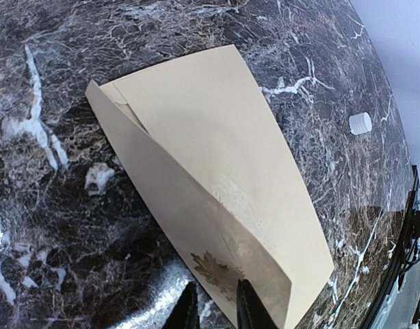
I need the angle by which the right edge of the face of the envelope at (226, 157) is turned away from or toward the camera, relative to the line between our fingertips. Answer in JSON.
{"direction": "away", "degrees": 34}
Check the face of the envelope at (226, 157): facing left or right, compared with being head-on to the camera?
right
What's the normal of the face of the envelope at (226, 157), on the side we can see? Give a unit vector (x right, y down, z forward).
(0.53, -0.14, -0.84)
